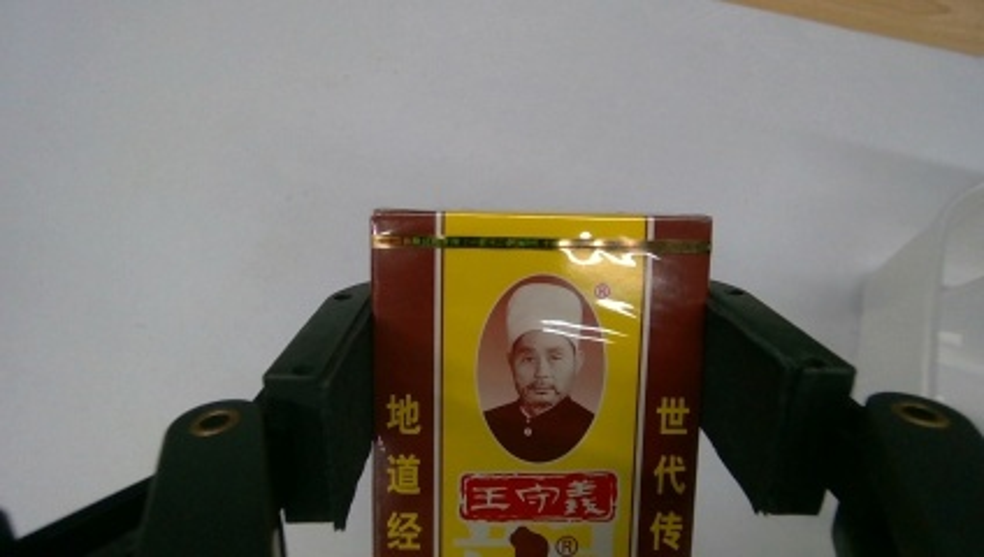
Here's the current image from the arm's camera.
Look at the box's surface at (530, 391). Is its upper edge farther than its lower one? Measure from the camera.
nope
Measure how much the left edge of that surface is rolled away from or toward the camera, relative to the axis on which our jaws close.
0°
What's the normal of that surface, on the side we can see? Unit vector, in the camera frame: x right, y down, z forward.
(0.01, 0.09, -1.00)
